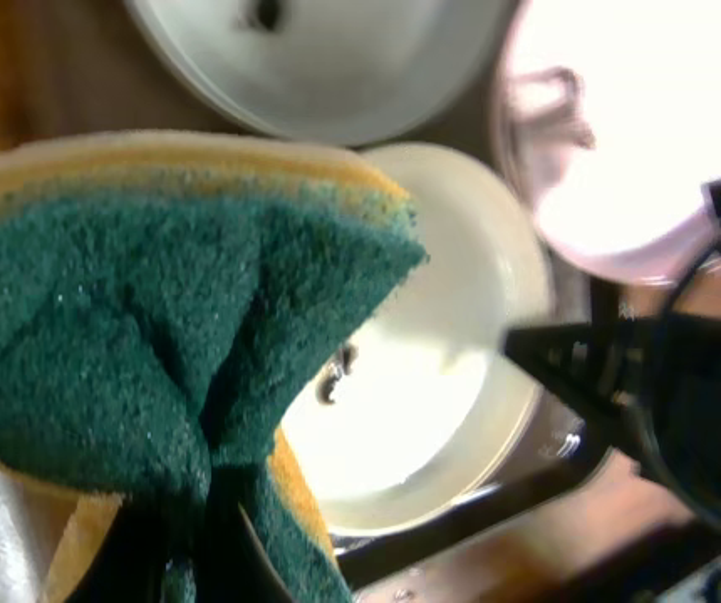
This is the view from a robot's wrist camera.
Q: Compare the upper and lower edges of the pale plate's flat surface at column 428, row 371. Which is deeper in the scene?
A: the lower edge
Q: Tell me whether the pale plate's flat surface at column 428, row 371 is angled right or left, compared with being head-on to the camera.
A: right
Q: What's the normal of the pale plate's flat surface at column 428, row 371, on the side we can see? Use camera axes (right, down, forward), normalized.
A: (0.58, 0.15, -0.80)
